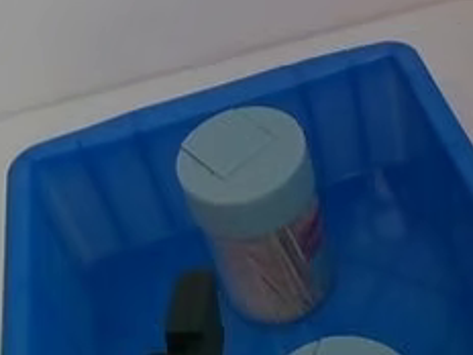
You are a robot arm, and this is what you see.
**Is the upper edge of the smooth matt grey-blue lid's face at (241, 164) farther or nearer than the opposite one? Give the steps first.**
Normal (right, down, forward): (-0.18, -0.66, -0.73)
Result: farther

